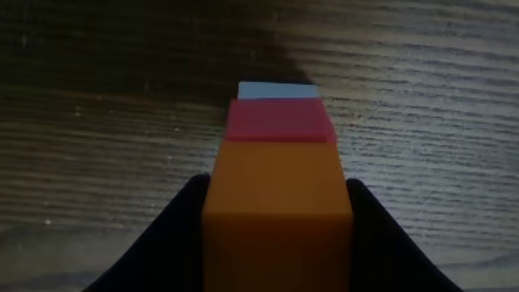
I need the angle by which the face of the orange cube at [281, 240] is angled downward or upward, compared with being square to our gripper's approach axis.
21° up
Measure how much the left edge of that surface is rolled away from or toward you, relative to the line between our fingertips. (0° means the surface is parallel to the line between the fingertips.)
2° toward
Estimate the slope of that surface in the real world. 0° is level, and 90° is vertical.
6°
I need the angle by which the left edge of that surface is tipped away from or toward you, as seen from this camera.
1° away
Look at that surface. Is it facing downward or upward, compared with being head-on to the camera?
down
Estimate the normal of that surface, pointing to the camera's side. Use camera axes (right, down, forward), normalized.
(-0.05, 0.33, -0.94)
